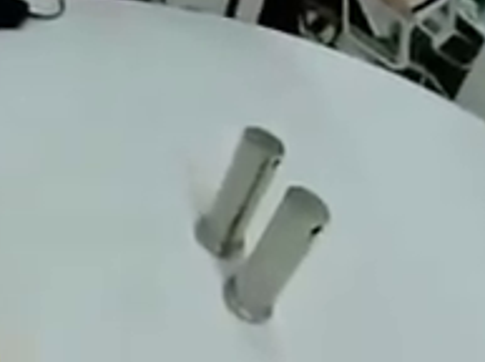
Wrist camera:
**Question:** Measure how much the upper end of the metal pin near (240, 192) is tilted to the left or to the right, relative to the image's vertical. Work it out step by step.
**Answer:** Ends: upper (268, 132); lower (210, 252)
Result: 26° right

